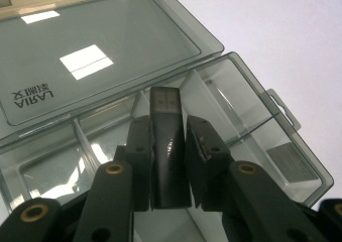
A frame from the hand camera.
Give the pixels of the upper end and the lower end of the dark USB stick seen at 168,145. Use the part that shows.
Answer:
166,86 and 170,208
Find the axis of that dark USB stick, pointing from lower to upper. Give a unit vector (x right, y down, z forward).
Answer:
[-0.03, -0.81, 0.59]
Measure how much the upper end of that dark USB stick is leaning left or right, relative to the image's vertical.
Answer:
Left by 2 degrees
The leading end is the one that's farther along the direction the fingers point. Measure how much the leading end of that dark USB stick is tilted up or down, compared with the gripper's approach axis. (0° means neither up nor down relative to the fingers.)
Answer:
Up by 36 degrees
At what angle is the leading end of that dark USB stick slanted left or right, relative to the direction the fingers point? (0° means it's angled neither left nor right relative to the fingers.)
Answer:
Right by 2 degrees
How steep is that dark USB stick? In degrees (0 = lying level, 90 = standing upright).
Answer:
14 degrees
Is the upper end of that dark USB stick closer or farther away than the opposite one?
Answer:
Farther away
